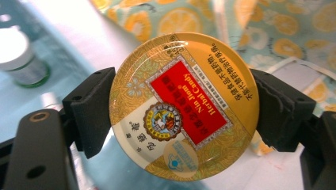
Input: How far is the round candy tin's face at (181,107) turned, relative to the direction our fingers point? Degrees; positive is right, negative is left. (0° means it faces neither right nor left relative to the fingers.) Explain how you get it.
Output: Normal (right, down, forward): x=-0.01, y=0.00, z=-1.00
Fingers: x=0.00, y=-0.30, z=0.95
Result: -1
